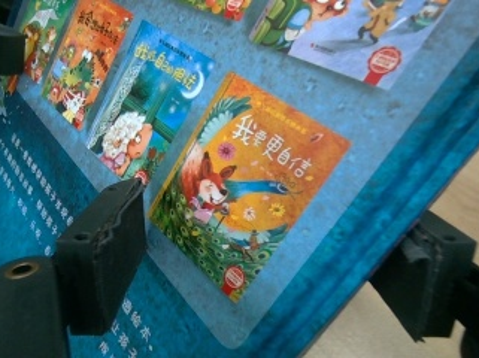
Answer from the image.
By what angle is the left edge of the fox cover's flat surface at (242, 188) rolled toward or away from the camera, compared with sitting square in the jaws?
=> away from the camera by 32 degrees
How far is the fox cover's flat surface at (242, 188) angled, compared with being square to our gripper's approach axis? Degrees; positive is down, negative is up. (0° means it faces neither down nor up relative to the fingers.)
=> -21
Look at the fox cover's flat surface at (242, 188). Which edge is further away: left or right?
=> the left edge
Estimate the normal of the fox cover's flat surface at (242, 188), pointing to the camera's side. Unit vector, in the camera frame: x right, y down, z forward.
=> [-0.47, -0.05, -0.88]
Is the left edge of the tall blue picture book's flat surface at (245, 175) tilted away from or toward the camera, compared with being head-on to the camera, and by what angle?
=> away from the camera by 27 degrees
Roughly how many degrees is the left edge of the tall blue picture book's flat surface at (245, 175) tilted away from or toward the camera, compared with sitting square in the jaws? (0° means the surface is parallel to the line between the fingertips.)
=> away from the camera by 32 degrees
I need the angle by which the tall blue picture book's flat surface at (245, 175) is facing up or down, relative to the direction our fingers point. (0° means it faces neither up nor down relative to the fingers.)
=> up by 21 degrees
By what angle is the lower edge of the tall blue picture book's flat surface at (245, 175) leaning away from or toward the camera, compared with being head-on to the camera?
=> toward the camera by 3 degrees
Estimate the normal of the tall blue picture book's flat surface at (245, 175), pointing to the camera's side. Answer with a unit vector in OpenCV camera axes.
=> [-0.48, -0.04, -0.88]
